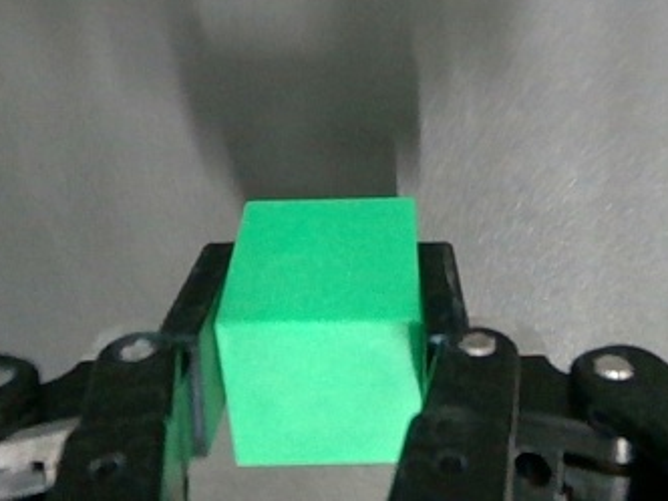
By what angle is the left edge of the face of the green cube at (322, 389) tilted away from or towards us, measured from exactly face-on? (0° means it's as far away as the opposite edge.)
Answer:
away from us by 6 degrees
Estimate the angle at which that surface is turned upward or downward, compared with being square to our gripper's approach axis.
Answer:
downward by 13 degrees
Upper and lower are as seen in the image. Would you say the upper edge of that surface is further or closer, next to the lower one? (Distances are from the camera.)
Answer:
closer
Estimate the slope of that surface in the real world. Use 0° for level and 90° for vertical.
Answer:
3 degrees
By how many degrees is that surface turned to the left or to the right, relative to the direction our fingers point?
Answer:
to the left by 1 degree
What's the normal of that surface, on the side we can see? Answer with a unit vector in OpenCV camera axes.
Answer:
x=-0.06, y=0.56, z=-0.83
